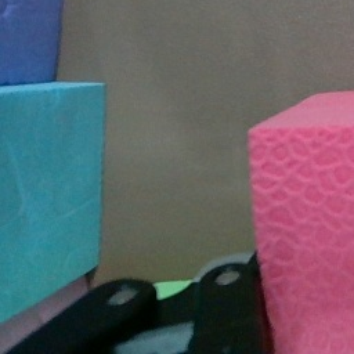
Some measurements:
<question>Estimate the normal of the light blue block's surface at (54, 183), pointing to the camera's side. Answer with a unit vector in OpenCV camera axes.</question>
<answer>x=0.85, y=0.13, z=-0.51</answer>
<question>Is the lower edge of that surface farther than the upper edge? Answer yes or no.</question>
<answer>yes</answer>
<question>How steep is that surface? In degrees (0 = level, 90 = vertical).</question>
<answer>85°</answer>
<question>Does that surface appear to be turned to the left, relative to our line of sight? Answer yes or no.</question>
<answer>no</answer>
